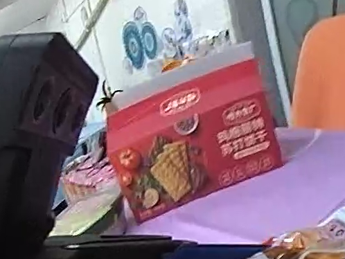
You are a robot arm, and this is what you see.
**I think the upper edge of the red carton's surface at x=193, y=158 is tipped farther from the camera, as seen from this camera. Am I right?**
nope

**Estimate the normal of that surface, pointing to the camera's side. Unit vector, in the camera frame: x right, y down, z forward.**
x=-0.14, y=0.21, z=-0.97

